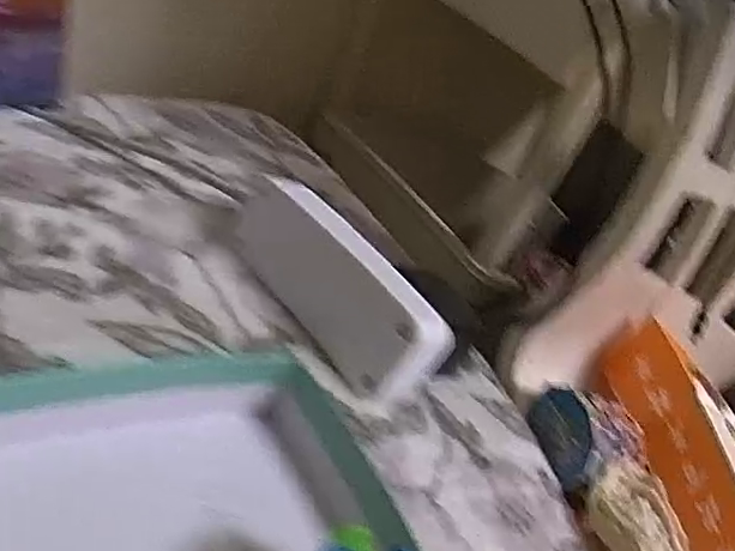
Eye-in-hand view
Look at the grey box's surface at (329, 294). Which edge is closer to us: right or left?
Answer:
The right edge
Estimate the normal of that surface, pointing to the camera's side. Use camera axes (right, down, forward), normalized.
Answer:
[-0.57, -0.04, -0.82]
